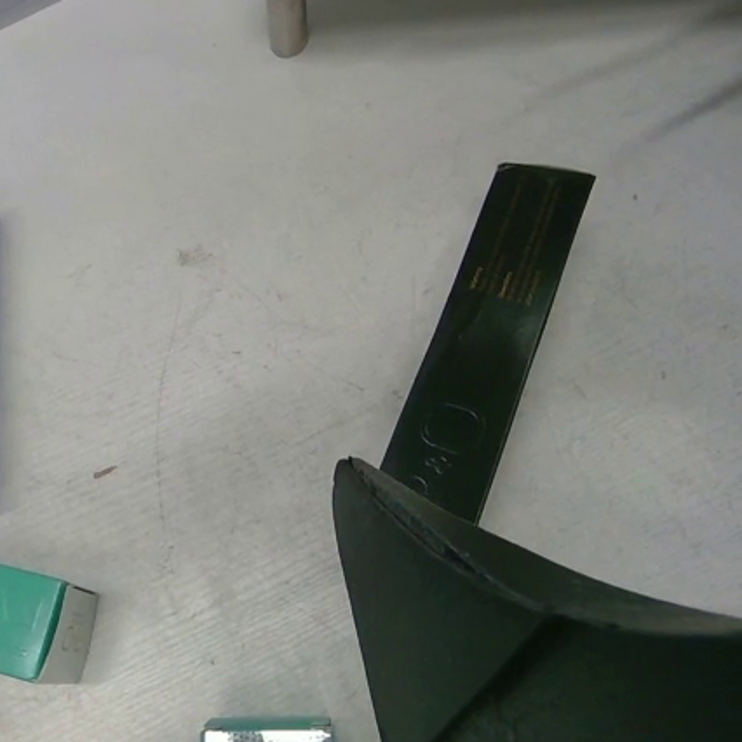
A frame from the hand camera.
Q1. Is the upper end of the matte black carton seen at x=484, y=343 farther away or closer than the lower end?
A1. Farther away.

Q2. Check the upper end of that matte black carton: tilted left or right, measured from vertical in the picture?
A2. Right.

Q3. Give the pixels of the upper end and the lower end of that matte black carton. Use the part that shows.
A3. x=543, y=165 and x=429, y=507

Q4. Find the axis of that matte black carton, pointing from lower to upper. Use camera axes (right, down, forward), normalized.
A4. (0.32, -0.87, 0.38)

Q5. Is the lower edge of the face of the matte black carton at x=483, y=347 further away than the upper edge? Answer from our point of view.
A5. No.

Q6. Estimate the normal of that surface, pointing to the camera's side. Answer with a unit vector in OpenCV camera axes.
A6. (0.04, -0.39, -0.92)

